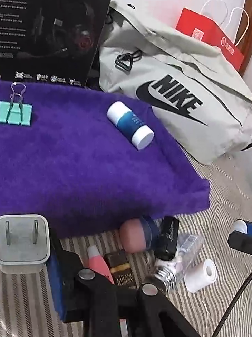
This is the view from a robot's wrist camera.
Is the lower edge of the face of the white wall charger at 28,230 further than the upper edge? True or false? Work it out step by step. Normal (right, down, forward): [0.41, -0.61, -0.68]
Result: false
